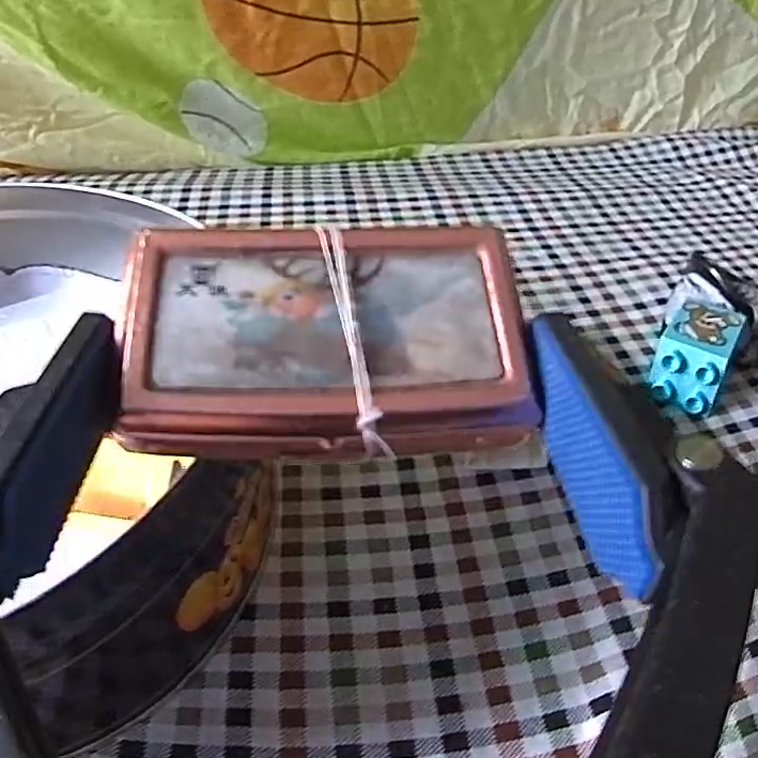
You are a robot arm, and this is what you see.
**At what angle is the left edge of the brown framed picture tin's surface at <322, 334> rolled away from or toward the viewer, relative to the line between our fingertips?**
Toward by 2°.

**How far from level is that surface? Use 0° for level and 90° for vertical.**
27°.

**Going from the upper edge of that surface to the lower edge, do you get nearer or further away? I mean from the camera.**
Nearer.

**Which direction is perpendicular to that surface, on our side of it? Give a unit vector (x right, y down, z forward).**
[0.12, -0.39, -0.91]

